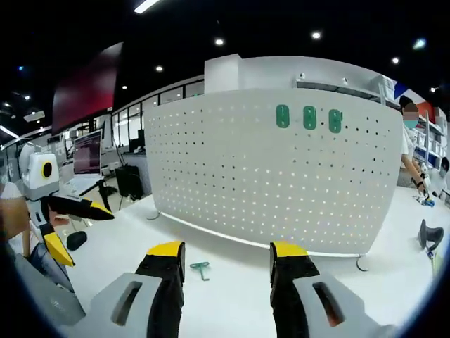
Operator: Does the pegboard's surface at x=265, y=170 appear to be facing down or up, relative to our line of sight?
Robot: down
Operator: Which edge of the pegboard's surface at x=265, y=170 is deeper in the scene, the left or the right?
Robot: the left edge
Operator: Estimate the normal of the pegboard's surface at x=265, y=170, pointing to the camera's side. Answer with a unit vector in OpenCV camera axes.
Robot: x=-0.44, y=0.24, z=-0.87
